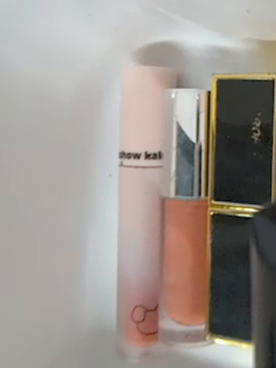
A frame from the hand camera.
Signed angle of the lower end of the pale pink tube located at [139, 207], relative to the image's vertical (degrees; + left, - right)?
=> 1
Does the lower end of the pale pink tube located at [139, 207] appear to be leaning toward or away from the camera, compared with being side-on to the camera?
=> away
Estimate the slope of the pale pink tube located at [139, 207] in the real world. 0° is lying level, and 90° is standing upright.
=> 1°
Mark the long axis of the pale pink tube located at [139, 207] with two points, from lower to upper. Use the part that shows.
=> [136, 357] and [143, 66]
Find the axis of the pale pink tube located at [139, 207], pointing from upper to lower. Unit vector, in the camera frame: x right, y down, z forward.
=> [-0.01, 0.99, 0.12]
